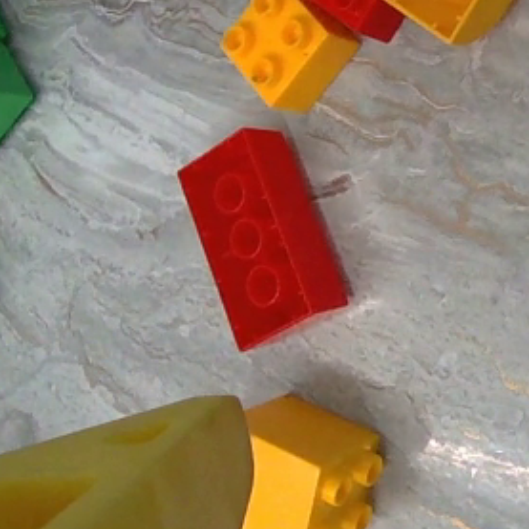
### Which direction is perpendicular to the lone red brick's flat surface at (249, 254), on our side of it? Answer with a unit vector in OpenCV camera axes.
x=-0.64, y=0.06, z=-0.77

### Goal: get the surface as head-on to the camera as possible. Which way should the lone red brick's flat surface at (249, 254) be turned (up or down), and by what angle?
Turn it 4° up.

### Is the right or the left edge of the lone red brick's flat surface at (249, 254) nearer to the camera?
The right edge.

